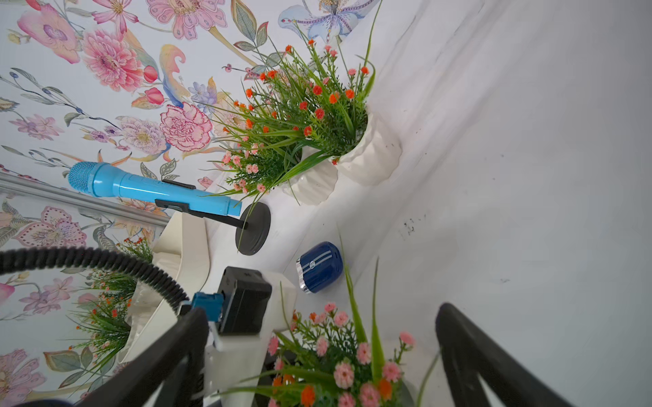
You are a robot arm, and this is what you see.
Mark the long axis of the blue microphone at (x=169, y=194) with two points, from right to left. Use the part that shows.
(x=241, y=209) and (x=68, y=172)

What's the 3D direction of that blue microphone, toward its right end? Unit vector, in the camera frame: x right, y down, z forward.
[0.91, 0.21, 0.36]

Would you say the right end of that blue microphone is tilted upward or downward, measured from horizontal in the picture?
downward

